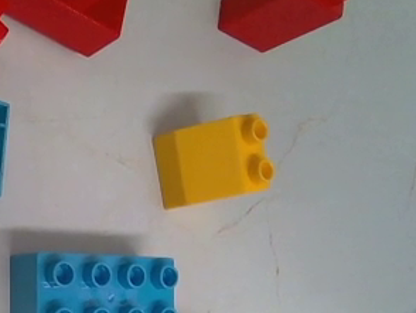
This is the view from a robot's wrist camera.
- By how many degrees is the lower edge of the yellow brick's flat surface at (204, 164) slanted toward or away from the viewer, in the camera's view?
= 1 deg toward.
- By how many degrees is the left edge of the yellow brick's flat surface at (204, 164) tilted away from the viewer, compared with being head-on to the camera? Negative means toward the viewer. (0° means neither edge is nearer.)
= 7
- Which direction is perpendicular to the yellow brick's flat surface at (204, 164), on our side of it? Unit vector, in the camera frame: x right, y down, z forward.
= x=-0.12, y=-0.03, z=-0.99
